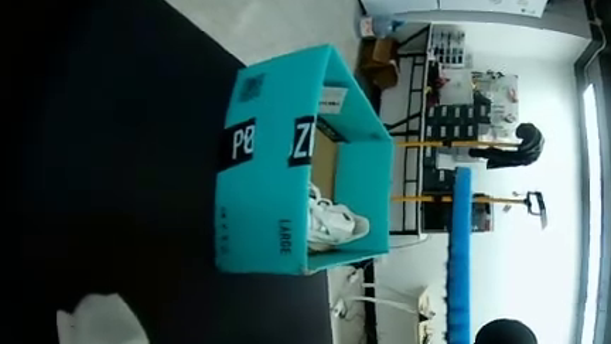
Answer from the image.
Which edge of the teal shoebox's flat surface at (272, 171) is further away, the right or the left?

left

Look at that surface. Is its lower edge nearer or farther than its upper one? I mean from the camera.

nearer

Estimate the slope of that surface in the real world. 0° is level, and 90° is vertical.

90 deg

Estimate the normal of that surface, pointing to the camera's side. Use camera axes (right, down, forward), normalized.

(-0.50, -0.19, -0.84)

